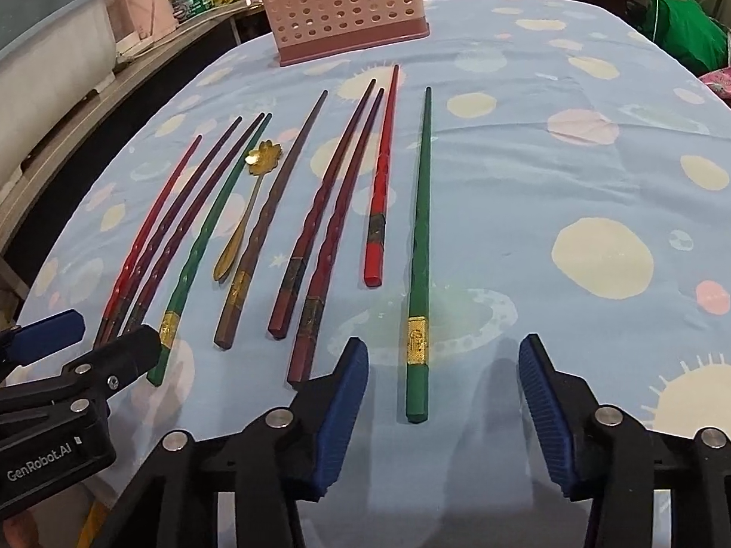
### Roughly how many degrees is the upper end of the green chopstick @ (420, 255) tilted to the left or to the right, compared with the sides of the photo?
2° right

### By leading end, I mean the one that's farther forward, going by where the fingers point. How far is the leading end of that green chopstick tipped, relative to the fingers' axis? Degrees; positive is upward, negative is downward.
35

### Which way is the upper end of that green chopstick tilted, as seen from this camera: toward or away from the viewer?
away

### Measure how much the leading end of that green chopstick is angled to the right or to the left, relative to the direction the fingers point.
1° left

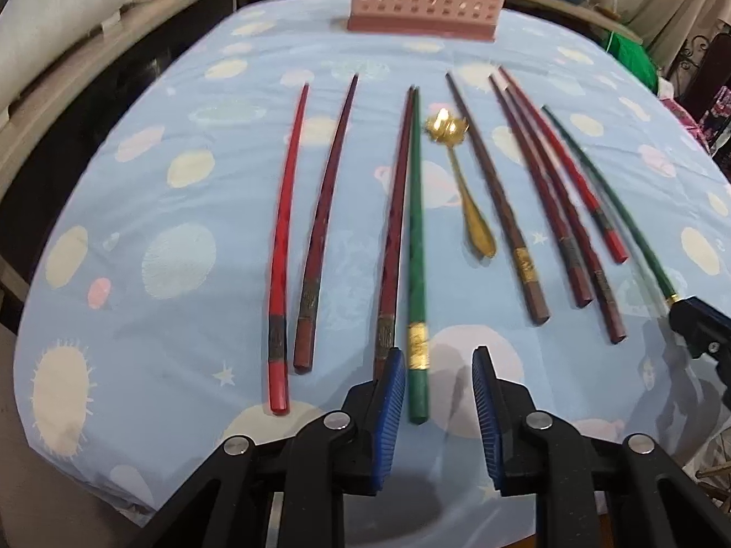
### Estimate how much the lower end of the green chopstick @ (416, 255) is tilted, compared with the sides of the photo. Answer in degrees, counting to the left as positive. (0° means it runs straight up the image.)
-1

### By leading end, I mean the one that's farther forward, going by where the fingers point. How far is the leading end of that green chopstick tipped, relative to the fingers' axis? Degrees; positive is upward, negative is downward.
42

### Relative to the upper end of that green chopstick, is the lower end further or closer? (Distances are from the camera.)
closer

